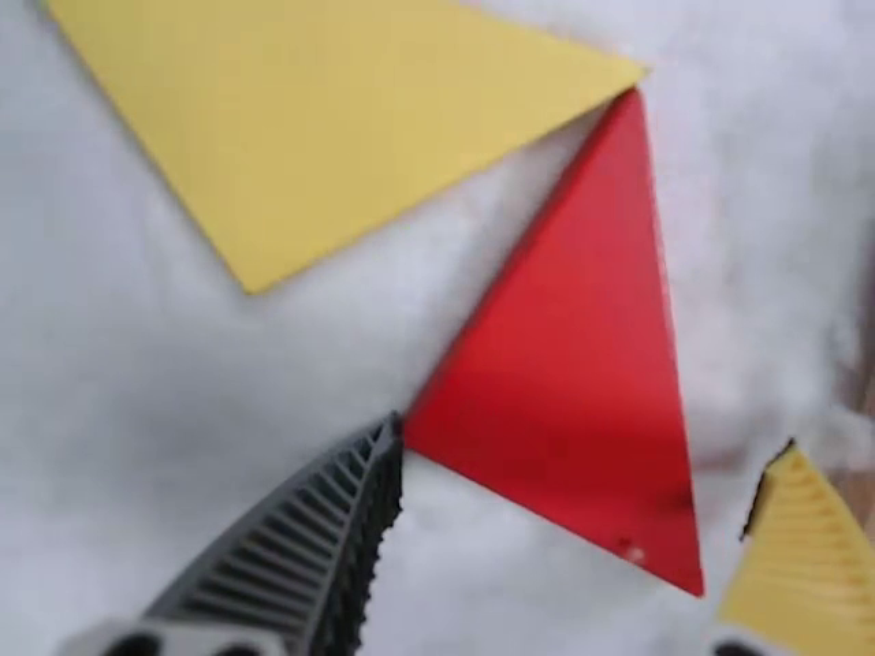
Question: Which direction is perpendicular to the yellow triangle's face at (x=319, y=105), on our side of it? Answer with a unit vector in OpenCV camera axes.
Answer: x=-0.01, y=0.33, z=-0.94

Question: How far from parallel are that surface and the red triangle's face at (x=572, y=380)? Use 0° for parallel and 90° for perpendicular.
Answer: 3°

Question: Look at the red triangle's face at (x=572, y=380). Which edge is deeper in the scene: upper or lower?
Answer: lower

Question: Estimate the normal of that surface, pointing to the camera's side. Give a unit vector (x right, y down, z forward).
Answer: x=0.00, y=0.38, z=-0.93

